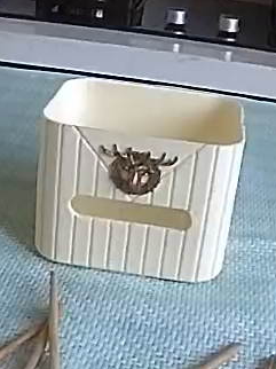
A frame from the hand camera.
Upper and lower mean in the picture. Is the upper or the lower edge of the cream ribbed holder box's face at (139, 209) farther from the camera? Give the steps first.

Normal (right, down, forward): [-0.12, 0.42, -0.90]
Result: The lower edge

